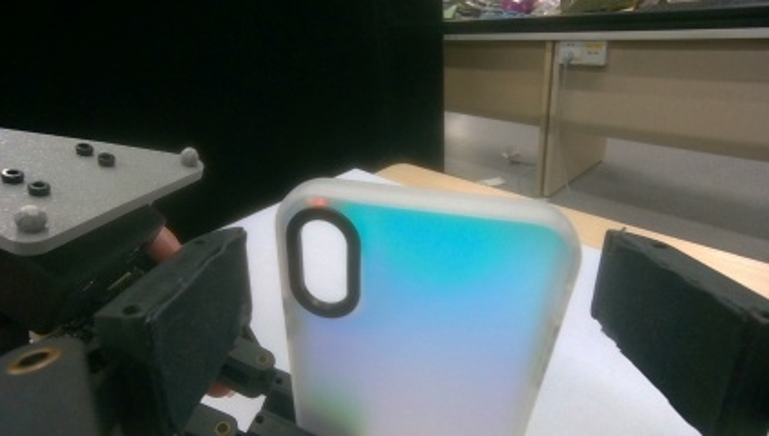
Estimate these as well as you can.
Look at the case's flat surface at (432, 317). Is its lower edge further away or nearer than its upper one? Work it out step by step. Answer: Normal (right, down, forward): x=-0.16, y=0.44, z=-0.88
Result: Further away
